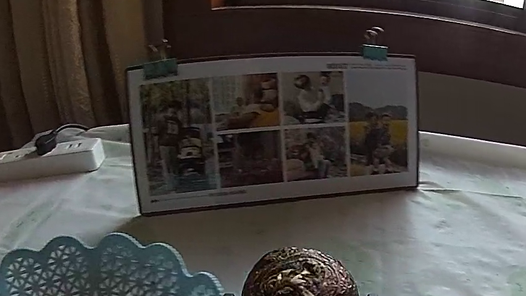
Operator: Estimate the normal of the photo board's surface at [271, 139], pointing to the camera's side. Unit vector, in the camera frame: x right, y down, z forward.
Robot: (0.12, 0.09, -0.99)
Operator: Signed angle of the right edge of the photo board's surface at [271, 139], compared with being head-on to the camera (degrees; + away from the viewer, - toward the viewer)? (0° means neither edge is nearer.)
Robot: 8
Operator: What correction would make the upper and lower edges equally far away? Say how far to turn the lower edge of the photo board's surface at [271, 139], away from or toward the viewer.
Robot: turn it toward the viewer by 4 deg
